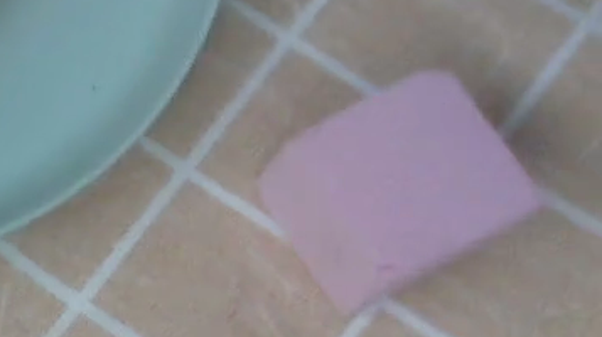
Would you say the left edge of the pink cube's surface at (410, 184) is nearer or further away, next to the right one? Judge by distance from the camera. nearer
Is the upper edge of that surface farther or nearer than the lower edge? farther
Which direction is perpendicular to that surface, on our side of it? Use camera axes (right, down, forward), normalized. x=0.21, y=-0.29, z=-0.94
